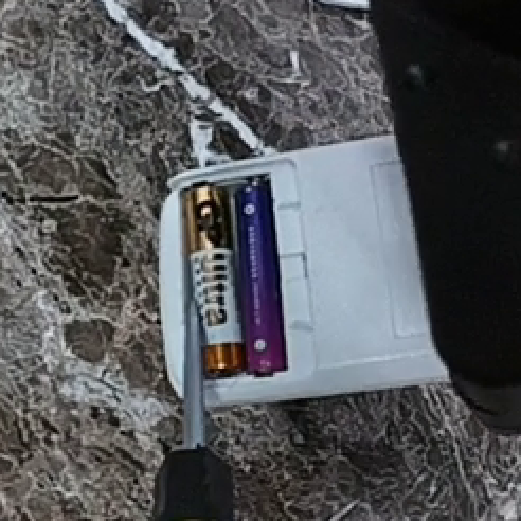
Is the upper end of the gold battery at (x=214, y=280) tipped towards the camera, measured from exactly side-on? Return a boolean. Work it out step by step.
Ends: upper (x=202, y=184); lower (x=226, y=376)
Axis, lower to upper (right, down, forward): x=-0.14, y=-0.97, z=0.19
Result: false

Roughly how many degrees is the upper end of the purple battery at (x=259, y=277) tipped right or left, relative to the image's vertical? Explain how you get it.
Ends: upper (x=251, y=179); lower (x=266, y=375)
Result: 4° left

